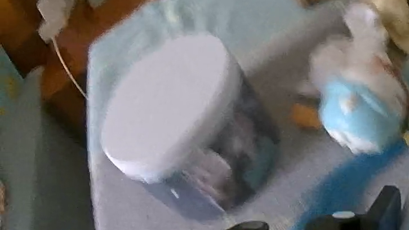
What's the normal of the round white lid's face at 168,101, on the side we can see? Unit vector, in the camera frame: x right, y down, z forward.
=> x=-0.51, y=-0.59, z=-0.63
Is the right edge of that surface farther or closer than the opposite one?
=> Closer
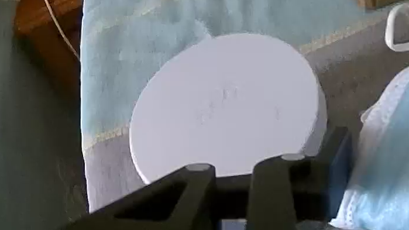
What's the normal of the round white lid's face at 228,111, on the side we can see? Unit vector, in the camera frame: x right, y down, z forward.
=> x=-0.37, y=-0.56, z=-0.74
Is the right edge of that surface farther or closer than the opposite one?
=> Closer
